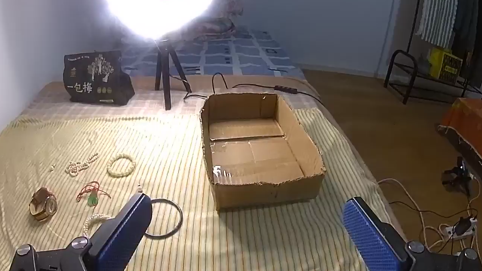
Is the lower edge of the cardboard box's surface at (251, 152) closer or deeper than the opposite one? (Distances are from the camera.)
closer
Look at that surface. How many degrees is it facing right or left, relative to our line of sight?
6 degrees right
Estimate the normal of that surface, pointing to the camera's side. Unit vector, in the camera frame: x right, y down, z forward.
[0.04, -0.81, -0.58]
